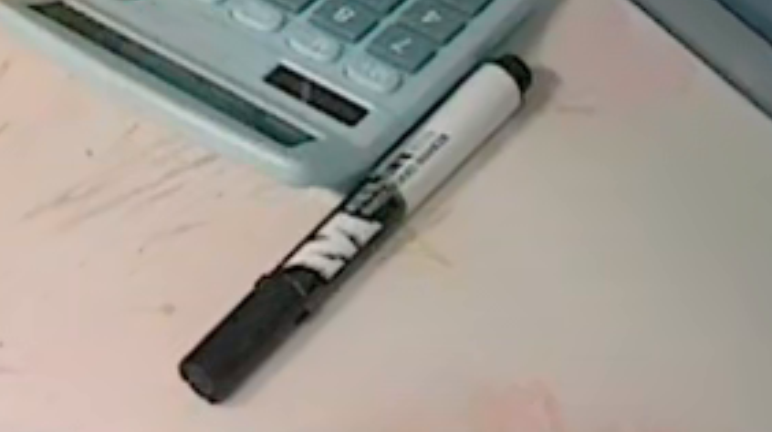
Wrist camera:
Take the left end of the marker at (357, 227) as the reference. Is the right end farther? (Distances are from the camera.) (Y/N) Y
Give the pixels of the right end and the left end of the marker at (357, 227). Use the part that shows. (521, 64) and (191, 390)
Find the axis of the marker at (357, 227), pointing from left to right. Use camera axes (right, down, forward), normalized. [0.66, -0.61, 0.44]
